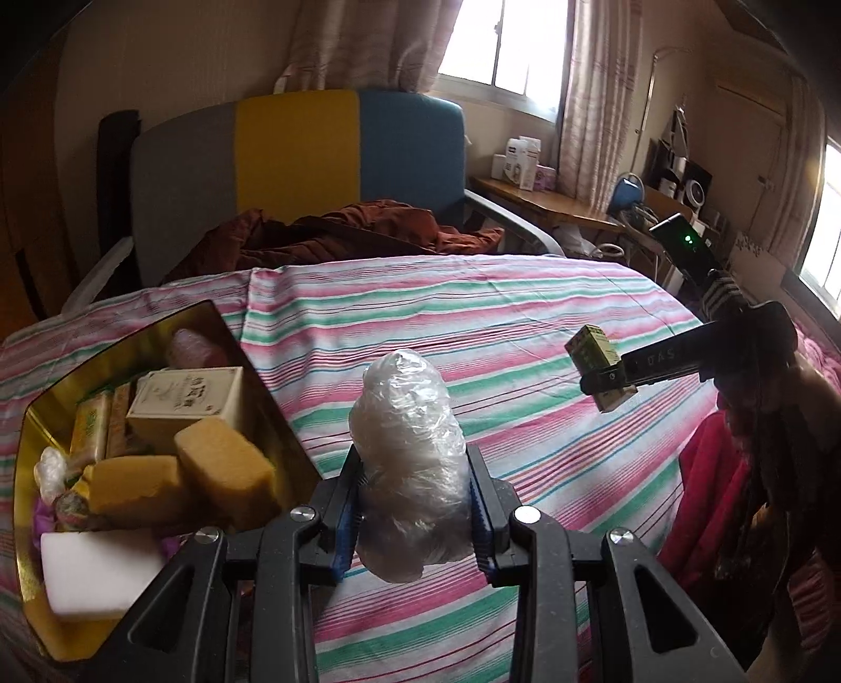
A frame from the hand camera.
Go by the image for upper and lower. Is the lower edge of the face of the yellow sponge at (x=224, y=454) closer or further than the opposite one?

closer

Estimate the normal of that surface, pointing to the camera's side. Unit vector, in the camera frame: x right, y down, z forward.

x=0.11, y=-0.83, z=-0.55

